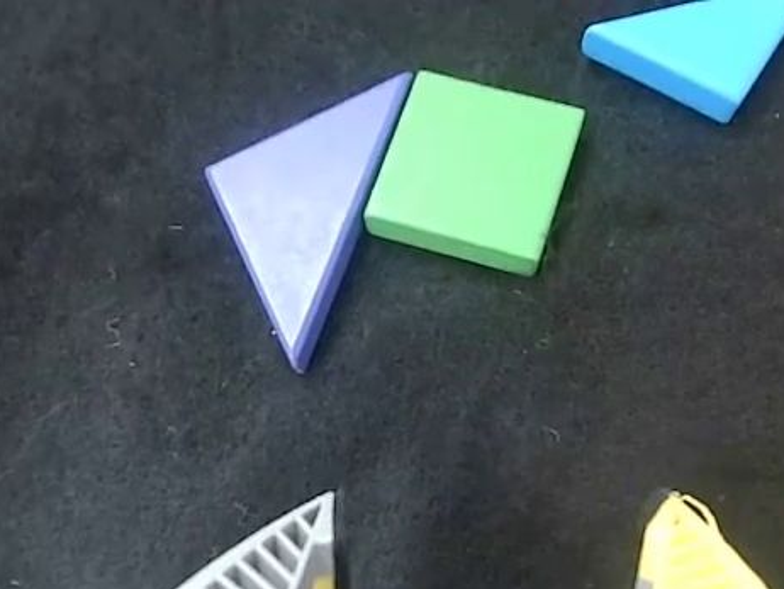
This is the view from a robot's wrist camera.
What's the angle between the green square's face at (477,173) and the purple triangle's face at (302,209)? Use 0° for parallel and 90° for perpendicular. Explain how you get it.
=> Normal (right, down, forward): x=-0.05, y=-0.30, z=-0.95
Other normal: x=-0.08, y=-0.30, z=-0.95
Result: 2°
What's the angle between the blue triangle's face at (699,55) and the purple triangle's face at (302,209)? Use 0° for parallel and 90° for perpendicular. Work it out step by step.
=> Normal (right, down, forward): x=-0.05, y=-0.35, z=-0.94
Other normal: x=-0.08, y=-0.30, z=-0.95
Result: 3°
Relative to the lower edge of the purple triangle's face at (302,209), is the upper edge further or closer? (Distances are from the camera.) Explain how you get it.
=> Normal (right, down, forward): x=-0.08, y=-0.30, z=-0.95
Result: further
